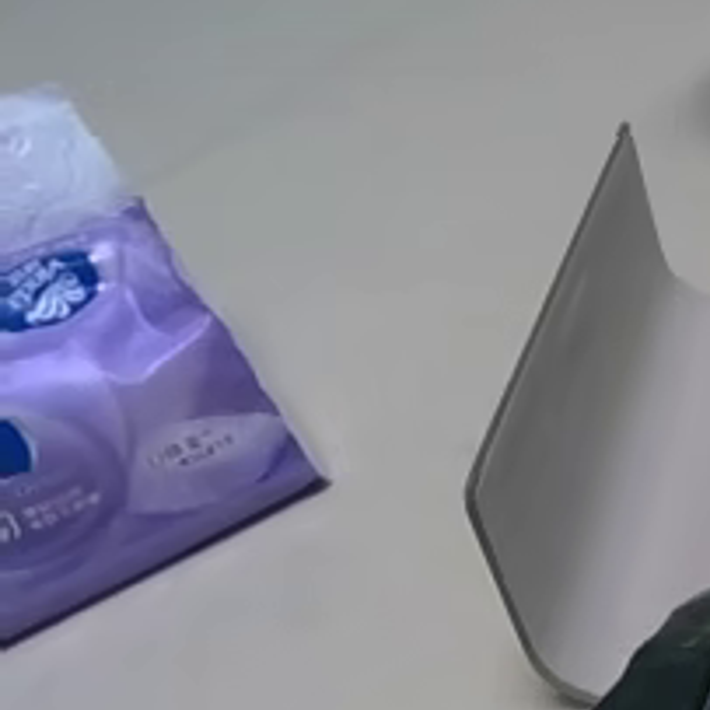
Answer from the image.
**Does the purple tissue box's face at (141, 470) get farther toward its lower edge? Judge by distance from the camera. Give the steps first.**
Normal (right, down, forward): x=0.28, y=0.36, z=-0.89
Result: Yes

